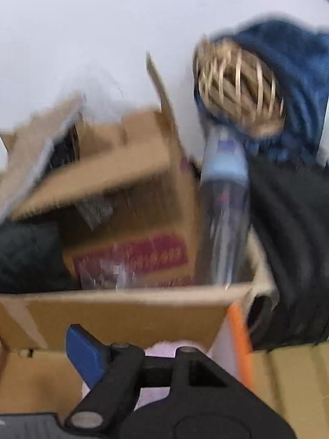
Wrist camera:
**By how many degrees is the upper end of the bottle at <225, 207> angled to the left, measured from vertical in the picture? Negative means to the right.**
-2

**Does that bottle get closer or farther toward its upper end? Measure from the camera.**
Farther

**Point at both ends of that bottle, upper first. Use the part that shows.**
<222, 126> and <217, 287>

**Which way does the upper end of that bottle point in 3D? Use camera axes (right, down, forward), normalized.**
x=0.13, y=-0.94, z=0.31

